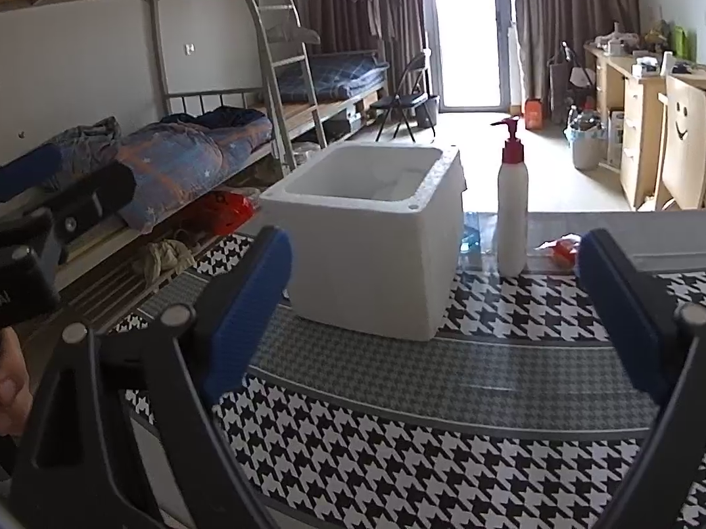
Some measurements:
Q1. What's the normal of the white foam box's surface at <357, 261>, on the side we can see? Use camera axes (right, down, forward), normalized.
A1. x=-0.40, y=0.58, z=-0.71

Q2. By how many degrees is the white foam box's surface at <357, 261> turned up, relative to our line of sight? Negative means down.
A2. -39

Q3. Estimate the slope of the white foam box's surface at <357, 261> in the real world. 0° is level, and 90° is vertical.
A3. 89°

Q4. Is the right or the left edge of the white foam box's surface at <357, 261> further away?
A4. Left

